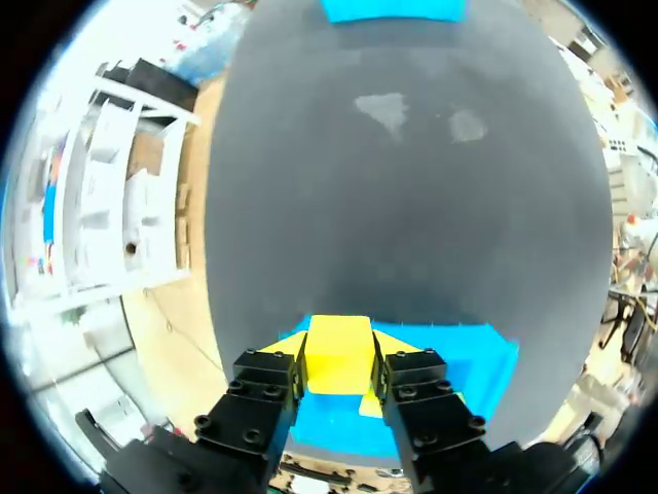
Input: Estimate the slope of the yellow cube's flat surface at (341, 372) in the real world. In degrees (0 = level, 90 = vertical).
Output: 14°.
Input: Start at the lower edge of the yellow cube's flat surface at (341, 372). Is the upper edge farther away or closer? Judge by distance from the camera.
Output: Closer.
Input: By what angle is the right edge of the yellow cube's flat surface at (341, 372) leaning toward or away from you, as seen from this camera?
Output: Toward by 3°.
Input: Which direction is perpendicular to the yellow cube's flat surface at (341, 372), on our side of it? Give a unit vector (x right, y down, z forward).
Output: x=-0.10, y=0.25, z=-0.96
